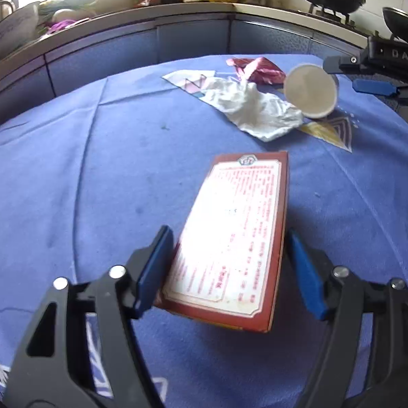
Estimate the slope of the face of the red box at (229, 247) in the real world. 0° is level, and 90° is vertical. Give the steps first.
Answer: Normal (right, down, forward): x=-0.29, y=-0.62, z=-0.73
Up: x=-0.01, y=-0.52, z=-0.85
Result: 18°
